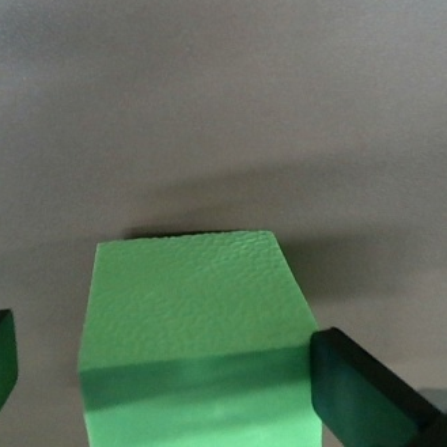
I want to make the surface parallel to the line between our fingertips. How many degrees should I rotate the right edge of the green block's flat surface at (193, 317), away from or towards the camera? Turn it away from the camera by 1 deg.
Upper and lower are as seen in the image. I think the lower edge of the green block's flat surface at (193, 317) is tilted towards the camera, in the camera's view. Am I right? Yes.
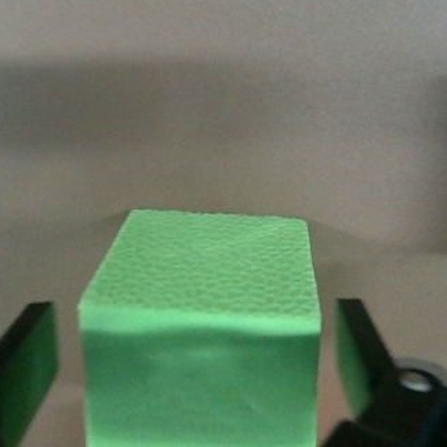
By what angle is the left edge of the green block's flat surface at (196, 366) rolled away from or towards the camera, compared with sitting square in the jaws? Away by 4 deg.
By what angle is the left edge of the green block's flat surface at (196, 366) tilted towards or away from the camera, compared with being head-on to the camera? Away by 8 deg.
